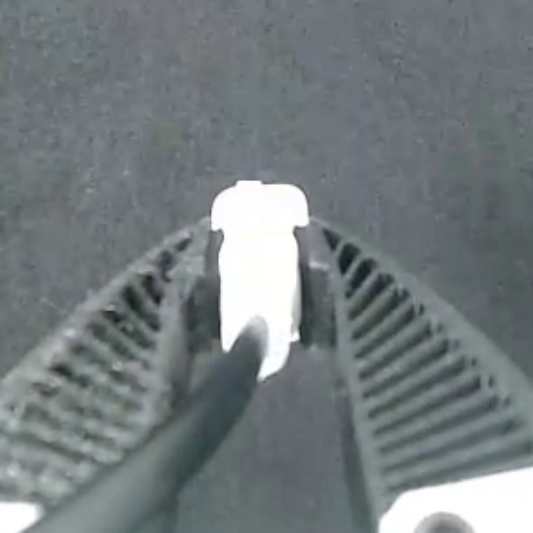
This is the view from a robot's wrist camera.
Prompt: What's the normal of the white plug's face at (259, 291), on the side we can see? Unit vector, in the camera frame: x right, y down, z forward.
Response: (0.10, 0.04, -0.99)

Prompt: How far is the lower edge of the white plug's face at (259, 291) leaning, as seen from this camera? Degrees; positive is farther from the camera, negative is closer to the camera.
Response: 4

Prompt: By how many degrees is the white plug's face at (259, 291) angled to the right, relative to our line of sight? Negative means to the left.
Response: 5

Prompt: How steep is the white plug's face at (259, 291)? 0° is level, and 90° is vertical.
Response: 15°

